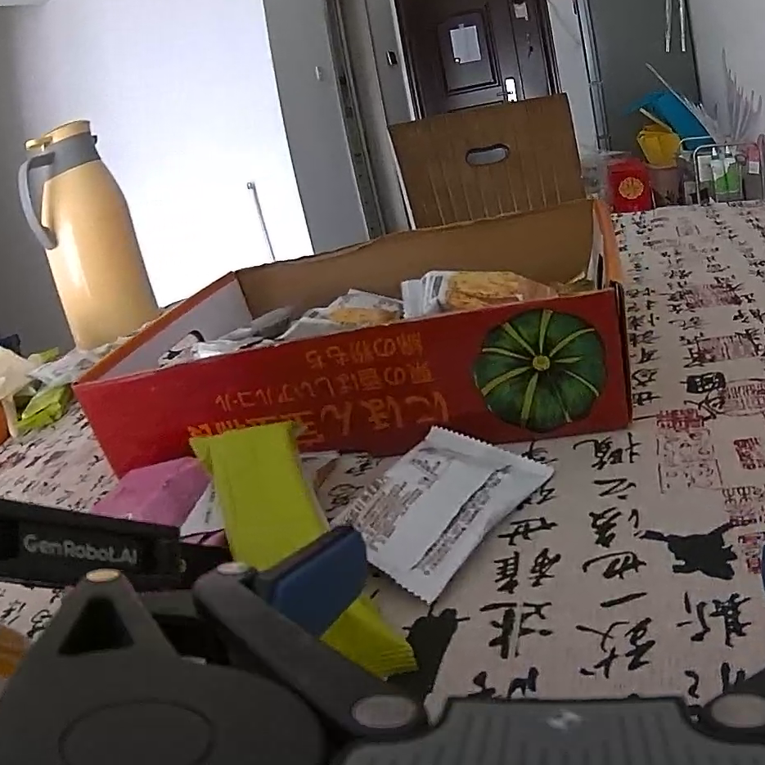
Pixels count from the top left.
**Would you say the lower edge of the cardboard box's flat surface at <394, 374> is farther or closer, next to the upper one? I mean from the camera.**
Farther.

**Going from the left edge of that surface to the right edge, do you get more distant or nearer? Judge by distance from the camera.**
Nearer.

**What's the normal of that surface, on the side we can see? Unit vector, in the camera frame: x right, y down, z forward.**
(-0.26, 0.50, -0.83)

